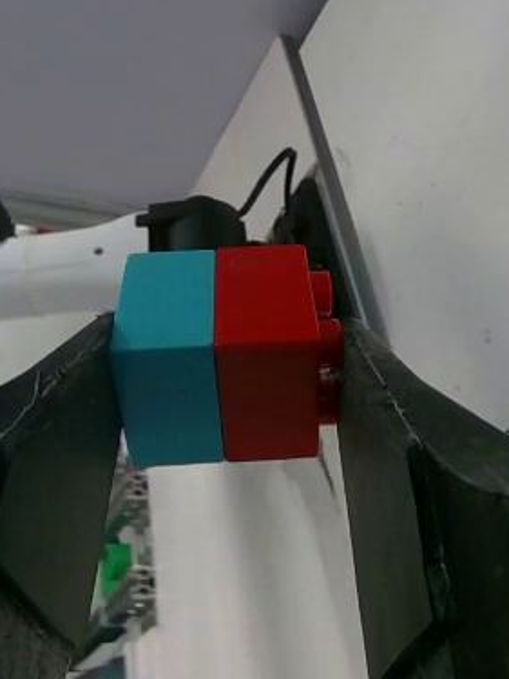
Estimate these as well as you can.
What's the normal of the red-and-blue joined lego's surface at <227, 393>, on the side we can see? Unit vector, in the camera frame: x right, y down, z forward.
x=0.02, y=0.62, z=-0.78
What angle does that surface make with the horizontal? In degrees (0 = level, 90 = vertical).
75 degrees.
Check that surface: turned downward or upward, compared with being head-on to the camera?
Downward.
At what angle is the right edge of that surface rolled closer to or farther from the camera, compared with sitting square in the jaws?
Farther from the camera by 2 degrees.
